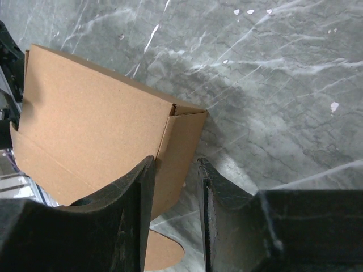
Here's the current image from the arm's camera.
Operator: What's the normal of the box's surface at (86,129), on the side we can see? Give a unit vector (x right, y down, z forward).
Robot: x=-0.49, y=0.10, z=-0.86
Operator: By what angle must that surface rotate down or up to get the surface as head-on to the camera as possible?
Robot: turn it 7° up
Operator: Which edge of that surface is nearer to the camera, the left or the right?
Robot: right
